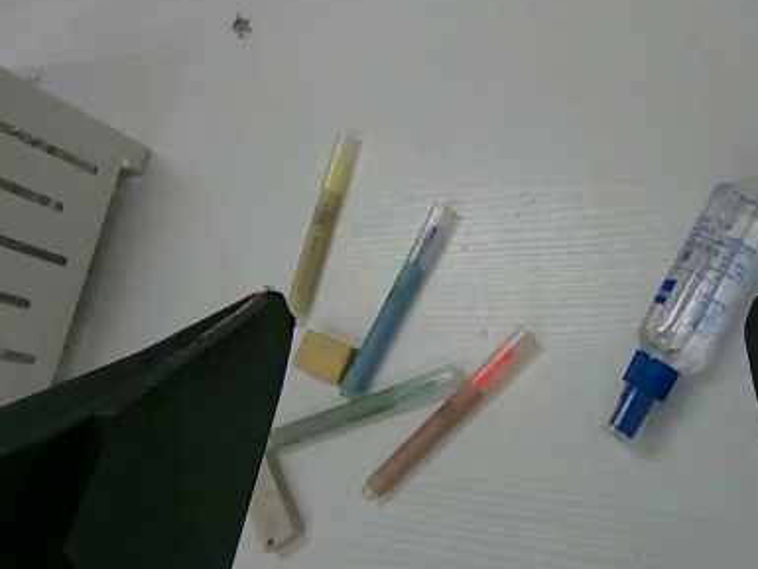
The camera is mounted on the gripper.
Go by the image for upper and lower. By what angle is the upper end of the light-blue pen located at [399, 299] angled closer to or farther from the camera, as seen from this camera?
3 deg farther from the camera.
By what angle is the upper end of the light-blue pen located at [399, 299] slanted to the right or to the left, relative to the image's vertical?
28 deg to the right.
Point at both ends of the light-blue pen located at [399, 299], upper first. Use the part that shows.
[449, 206] and [347, 396]
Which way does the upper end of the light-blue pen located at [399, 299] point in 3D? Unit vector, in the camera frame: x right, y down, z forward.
[0.47, -0.88, 0.05]
